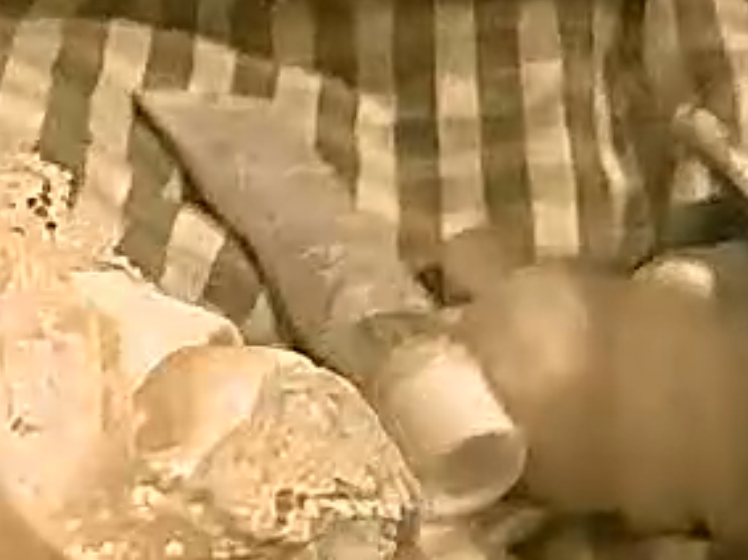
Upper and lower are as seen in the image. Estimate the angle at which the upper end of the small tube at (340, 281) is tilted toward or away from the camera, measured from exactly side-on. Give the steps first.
Ends: upper (170, 71); lower (506, 493)
Axis, lower to upper (right, down, forward): [-0.46, -0.56, 0.69]
Result: Away from the camera by 46°
